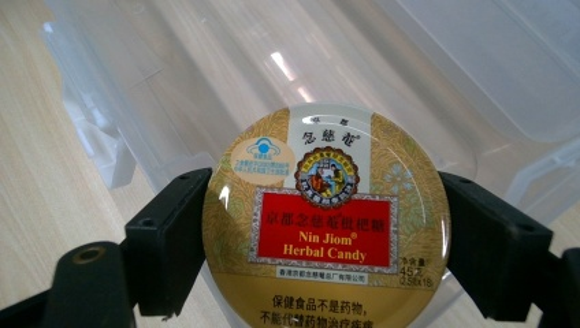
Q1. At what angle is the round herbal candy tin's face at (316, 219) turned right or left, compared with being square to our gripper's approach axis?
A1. 5 degrees left.

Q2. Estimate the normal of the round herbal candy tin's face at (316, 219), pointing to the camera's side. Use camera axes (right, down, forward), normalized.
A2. x=-0.06, y=-0.18, z=-0.98

